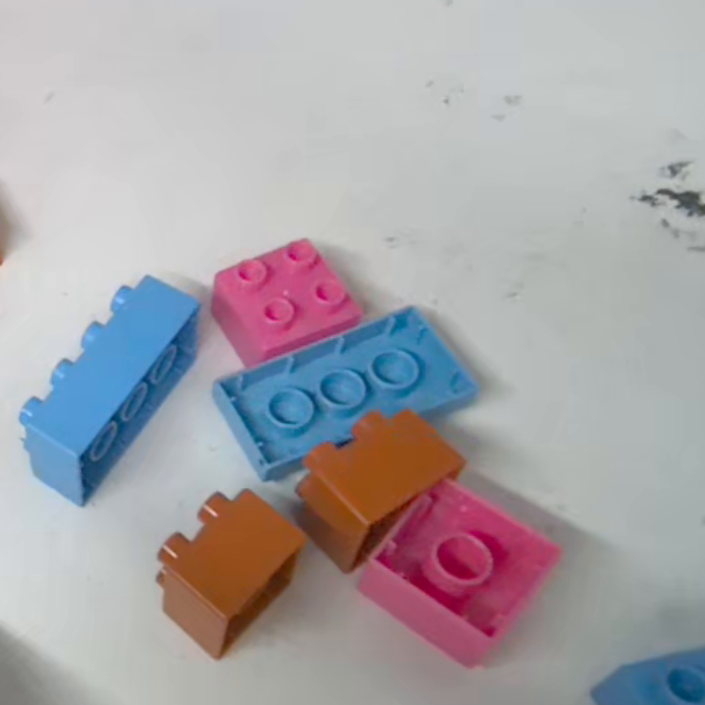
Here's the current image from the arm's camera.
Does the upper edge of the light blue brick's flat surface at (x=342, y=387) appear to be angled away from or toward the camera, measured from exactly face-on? Away.
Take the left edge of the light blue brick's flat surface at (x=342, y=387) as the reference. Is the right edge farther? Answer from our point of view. Yes.
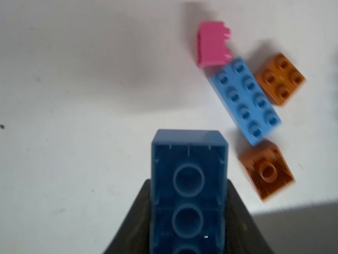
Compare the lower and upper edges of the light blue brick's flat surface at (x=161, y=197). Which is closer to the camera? Upper.
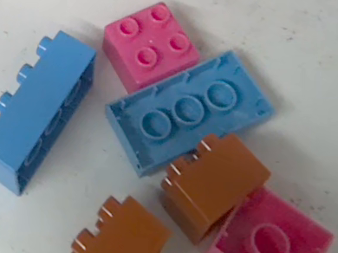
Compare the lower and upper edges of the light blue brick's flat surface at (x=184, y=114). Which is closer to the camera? Lower.
